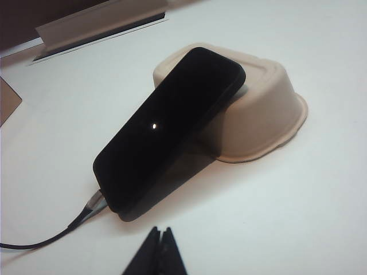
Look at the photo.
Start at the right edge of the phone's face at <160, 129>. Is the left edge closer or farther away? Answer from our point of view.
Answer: Farther away.
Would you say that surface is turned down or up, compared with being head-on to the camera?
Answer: Up.
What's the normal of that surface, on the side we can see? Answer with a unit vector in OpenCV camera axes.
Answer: x=-0.51, y=-0.41, z=-0.75
